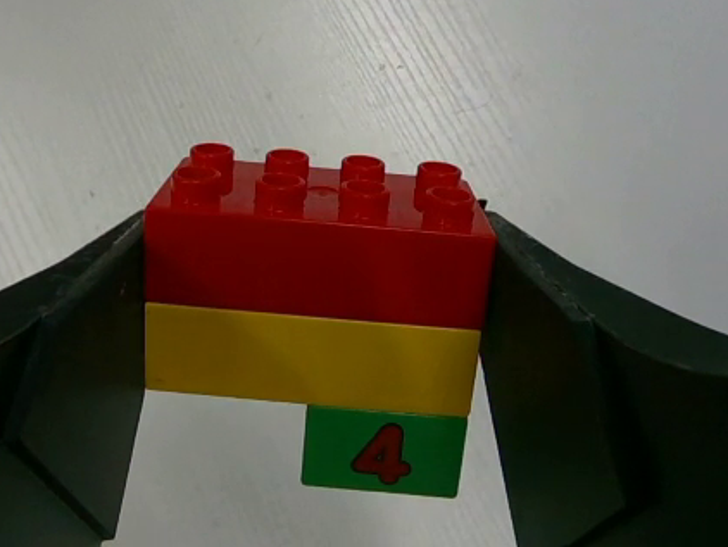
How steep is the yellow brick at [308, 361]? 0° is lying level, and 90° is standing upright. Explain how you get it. Ends: right [477, 380]; left [141, 342]
Axis, left to right (right, down, forward): (1.00, 0.09, 0.01)
Up: (0.06, -0.05, -1.00)
Result: 3°
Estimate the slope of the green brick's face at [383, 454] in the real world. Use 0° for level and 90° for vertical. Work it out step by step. Normal (right, down, forward): (-0.01, 0.42, -0.91)
Up: (0.06, -0.05, -1.00)
Result: 28°
